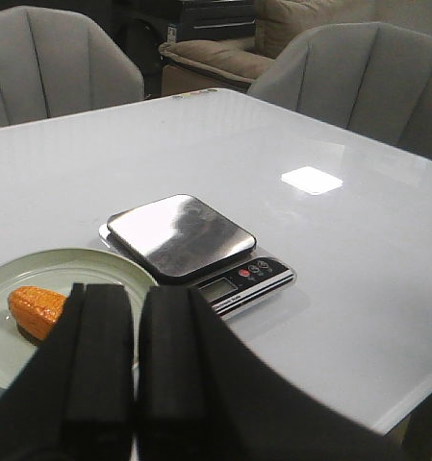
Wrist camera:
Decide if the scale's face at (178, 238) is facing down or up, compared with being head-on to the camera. up
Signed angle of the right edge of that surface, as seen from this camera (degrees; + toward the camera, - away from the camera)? -9
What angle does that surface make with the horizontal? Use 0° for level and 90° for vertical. 1 deg
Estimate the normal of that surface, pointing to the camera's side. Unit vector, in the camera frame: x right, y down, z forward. [0.13, -0.83, -0.54]
